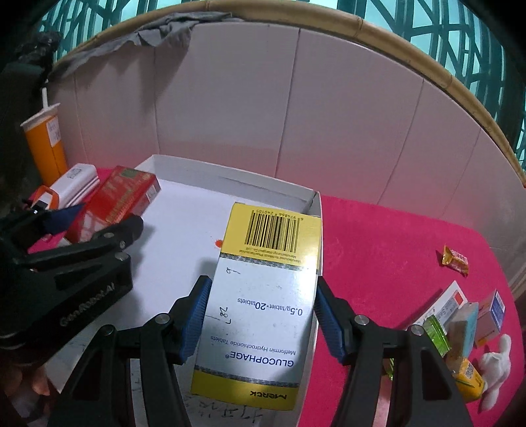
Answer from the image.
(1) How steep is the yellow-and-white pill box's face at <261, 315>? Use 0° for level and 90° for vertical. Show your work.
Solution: Normal (right, down, forward): (0.03, -0.52, -0.86)
Up: (0.14, -0.75, -0.65)
Result: 19 degrees
